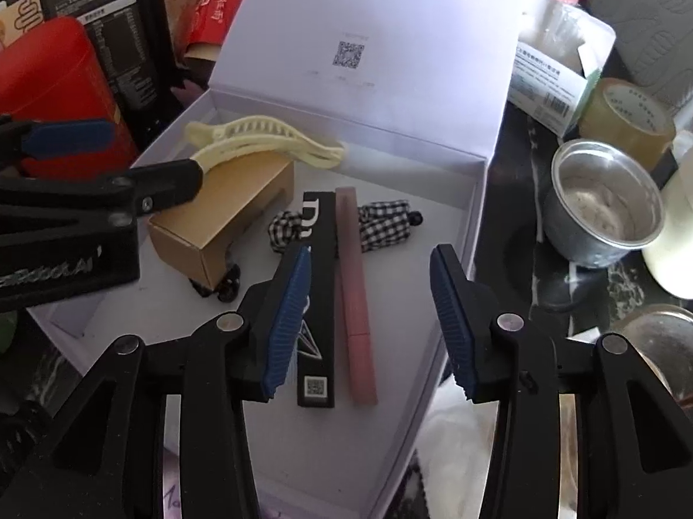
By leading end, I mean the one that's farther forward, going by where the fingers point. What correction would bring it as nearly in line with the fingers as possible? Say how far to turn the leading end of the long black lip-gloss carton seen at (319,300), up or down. turn it 44° down
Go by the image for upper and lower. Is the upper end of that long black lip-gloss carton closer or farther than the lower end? farther
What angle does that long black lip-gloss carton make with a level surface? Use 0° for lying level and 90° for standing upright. 13°
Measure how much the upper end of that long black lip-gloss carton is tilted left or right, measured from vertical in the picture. 2° right
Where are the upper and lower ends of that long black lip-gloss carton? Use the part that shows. (325,191) and (317,407)
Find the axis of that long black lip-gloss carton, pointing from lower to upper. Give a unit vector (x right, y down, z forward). x=0.02, y=-0.97, z=0.26
